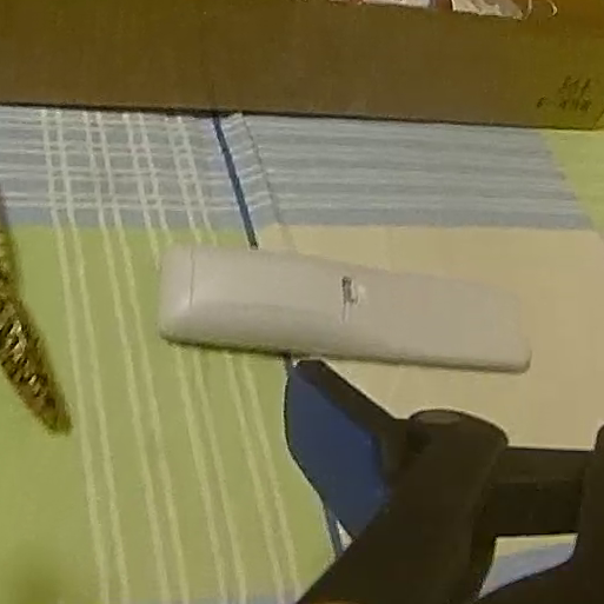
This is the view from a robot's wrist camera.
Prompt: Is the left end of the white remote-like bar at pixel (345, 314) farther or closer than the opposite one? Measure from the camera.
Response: Closer.

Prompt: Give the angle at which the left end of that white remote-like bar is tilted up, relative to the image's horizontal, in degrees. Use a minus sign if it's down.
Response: 7

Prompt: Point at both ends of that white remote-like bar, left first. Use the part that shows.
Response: (157, 287) and (533, 336)

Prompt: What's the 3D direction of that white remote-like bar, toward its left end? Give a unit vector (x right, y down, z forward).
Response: [-0.93, -0.13, -0.35]

